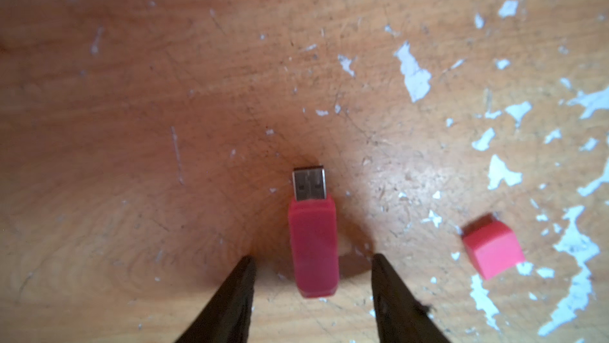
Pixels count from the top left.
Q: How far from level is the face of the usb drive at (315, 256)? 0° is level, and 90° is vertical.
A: 2°
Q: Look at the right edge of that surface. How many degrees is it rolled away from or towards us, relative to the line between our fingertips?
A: 3° away
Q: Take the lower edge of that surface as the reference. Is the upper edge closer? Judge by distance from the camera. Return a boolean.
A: true
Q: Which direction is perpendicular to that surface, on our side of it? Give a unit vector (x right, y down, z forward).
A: x=0.01, y=0.34, z=-0.94
